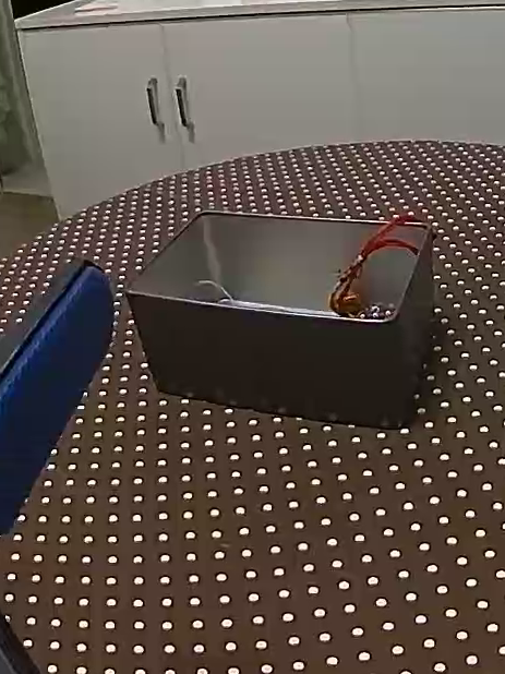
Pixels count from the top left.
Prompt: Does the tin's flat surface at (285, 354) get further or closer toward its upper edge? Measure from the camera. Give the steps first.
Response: Normal (right, down, forward): x=-0.39, y=0.60, z=-0.70
Result: closer

